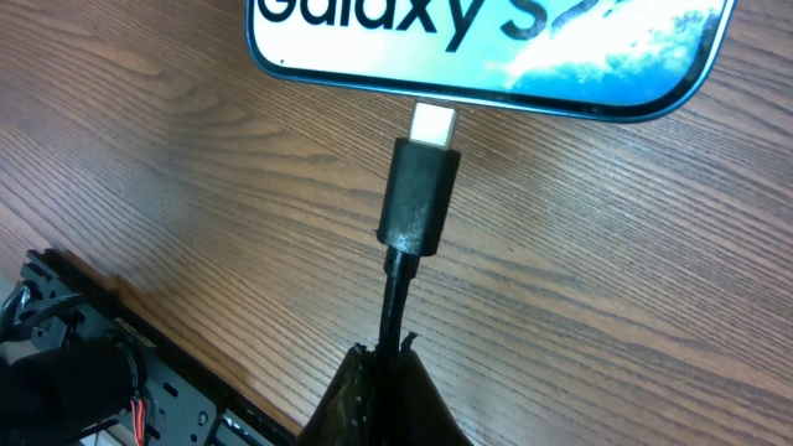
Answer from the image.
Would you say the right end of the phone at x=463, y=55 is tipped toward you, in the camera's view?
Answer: yep
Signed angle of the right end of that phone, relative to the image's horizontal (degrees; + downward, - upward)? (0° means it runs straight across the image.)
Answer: 3
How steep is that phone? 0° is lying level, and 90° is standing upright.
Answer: 1 degree
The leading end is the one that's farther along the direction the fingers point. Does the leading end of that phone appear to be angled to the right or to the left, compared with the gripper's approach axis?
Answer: left
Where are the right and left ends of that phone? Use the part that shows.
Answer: x=712, y=69 and x=248, y=44
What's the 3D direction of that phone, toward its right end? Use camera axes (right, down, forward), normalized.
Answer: x=0.93, y=0.19, z=-0.31
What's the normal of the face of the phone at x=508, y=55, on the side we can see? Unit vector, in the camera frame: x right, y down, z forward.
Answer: x=-0.35, y=0.22, z=-0.91
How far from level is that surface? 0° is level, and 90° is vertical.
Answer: 12 degrees
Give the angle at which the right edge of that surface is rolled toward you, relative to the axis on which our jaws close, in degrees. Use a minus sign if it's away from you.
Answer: 21
